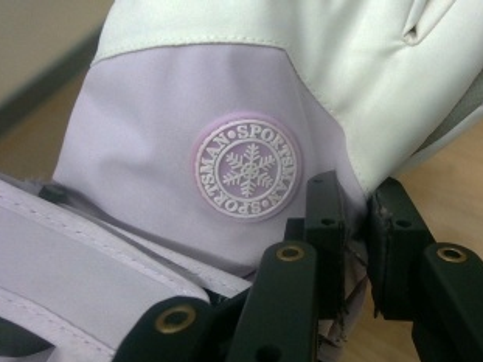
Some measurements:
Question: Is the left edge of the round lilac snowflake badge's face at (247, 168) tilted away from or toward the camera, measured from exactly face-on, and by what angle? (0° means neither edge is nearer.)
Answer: away by 4°

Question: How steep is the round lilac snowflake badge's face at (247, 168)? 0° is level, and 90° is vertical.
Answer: 47°

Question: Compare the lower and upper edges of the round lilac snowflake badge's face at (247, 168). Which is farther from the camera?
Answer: lower

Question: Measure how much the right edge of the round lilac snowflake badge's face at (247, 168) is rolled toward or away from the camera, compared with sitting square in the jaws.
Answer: away by 7°

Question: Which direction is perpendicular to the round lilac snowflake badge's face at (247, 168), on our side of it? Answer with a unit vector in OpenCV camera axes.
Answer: (-0.09, 0.22, -0.97)

